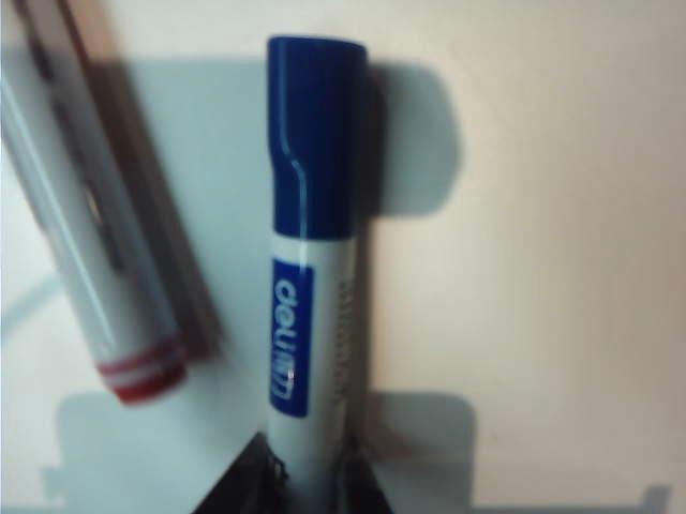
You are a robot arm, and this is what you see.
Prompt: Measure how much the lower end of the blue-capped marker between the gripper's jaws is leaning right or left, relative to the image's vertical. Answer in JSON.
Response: {"direction": "left", "degrees": 3}

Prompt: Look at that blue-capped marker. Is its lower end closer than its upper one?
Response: nope

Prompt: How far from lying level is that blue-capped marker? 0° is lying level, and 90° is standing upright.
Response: 1 degree

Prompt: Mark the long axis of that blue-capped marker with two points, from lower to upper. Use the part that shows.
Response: (298, 513) and (321, 38)

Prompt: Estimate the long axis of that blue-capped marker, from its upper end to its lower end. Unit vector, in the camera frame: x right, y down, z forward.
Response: (-0.06, 0.97, 0.24)

